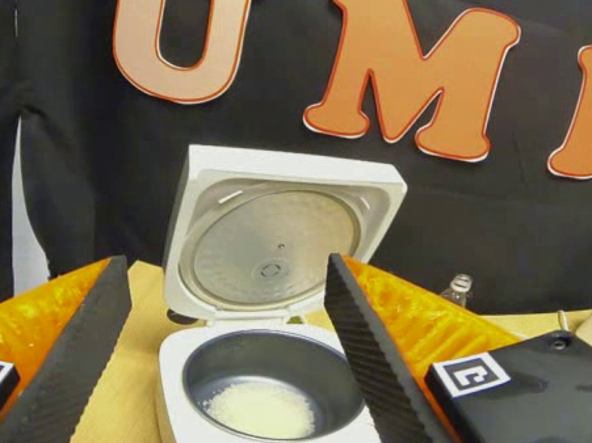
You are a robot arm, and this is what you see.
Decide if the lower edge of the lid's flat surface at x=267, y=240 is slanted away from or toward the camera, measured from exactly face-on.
away
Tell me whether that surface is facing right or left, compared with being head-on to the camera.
right
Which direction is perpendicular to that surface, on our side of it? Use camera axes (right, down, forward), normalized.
x=0.30, y=0.63, z=-0.71
